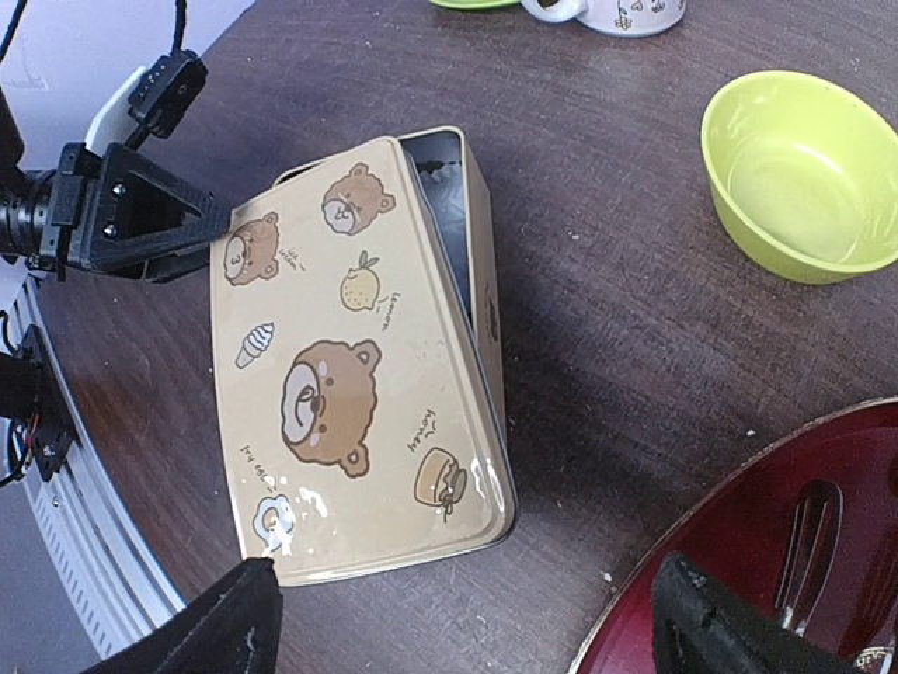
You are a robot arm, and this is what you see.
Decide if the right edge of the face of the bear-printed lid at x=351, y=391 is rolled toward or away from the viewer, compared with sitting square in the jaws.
toward the viewer
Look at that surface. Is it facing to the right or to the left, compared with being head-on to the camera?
to the left
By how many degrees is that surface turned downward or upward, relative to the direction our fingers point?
upward by 41 degrees
